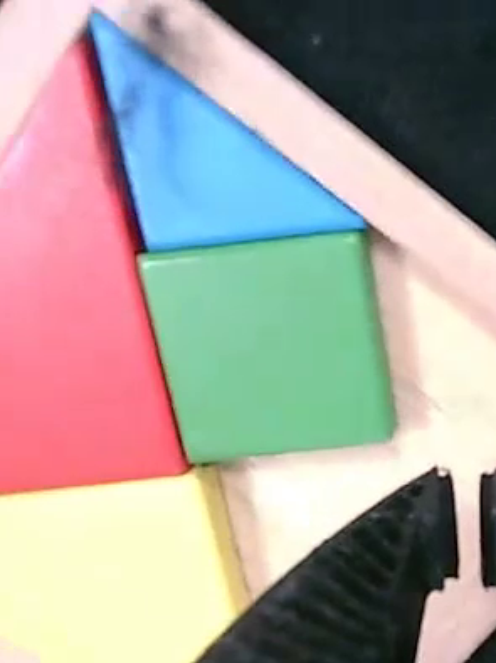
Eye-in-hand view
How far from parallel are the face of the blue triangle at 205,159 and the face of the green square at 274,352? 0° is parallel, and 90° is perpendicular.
2°.

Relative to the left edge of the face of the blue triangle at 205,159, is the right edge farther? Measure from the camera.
No.

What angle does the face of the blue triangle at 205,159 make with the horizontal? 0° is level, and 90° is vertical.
1°.

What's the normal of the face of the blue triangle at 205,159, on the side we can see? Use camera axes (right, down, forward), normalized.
(-0.29, 0.20, -0.94)

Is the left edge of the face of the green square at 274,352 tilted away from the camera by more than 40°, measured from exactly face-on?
No.

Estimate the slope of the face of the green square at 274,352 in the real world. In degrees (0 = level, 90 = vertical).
2°.

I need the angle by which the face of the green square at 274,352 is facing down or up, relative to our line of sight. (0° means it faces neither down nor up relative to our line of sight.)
Down by 15°.

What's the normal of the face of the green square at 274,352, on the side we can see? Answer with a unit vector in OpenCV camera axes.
(-0.30, 0.22, -0.93)

